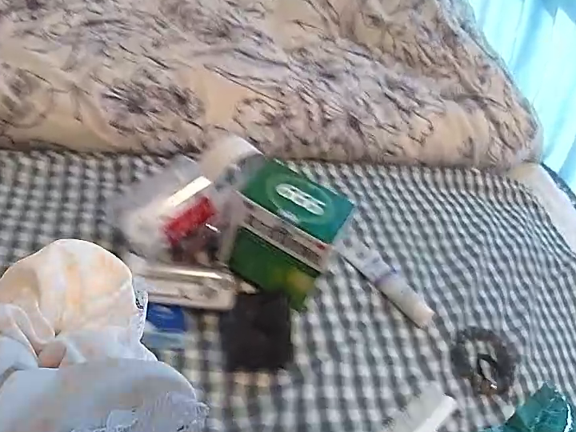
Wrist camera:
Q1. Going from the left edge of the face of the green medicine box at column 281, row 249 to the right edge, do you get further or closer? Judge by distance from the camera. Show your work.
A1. Normal (right, down, forward): (-0.37, 0.41, -0.83)
Result: Closer.

